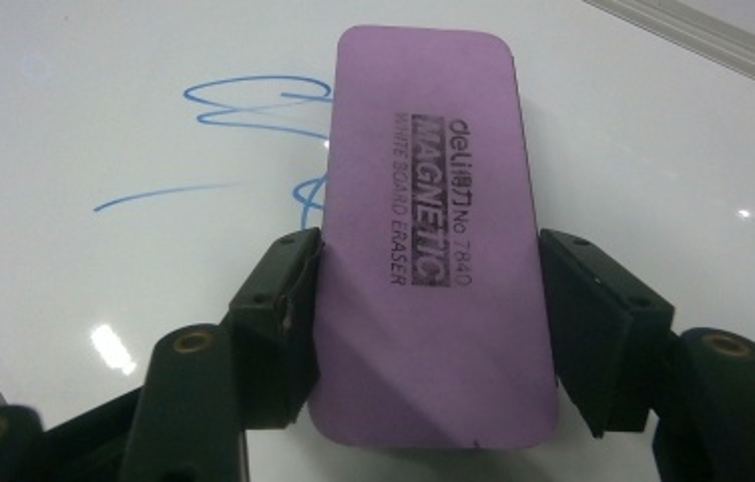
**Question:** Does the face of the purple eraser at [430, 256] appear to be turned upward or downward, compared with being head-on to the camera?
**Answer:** upward

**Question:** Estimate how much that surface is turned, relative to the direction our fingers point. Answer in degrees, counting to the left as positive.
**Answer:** 0

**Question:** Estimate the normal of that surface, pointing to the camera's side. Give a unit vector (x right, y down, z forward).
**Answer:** (0.00, -0.35, -0.94)

